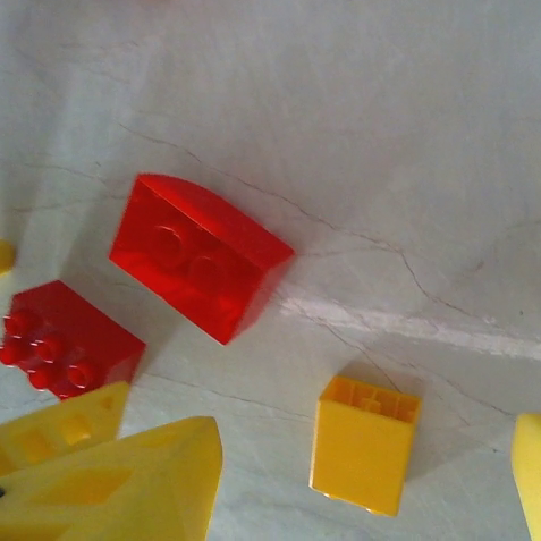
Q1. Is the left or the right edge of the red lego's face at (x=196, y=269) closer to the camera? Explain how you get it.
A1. Normal (right, down, forward): [-0.48, 0.27, -0.83]
Result: right

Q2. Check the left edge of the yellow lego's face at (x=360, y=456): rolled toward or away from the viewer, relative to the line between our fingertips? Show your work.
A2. Normal (right, down, forward): [-0.45, 0.26, -0.86]
Line between the fingertips: [0.98, -0.01, -0.20]
Result: away

